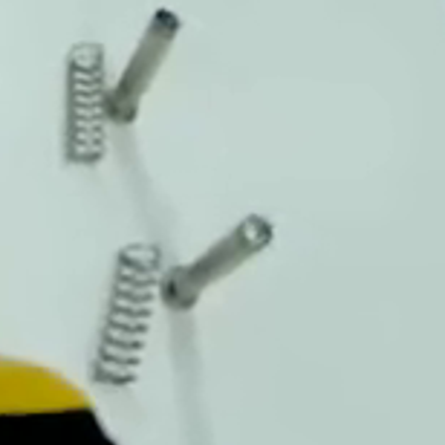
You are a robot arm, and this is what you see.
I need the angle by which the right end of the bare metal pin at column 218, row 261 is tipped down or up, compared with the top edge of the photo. up by 36 degrees
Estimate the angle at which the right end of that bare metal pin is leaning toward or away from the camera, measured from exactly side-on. toward by 55 degrees
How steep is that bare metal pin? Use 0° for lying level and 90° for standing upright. 89 degrees
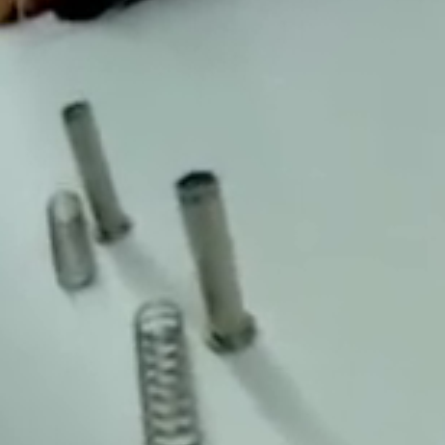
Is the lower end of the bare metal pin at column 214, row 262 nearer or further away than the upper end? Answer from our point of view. further away
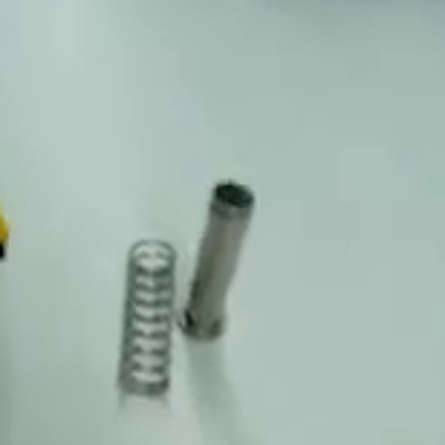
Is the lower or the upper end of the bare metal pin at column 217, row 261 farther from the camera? lower
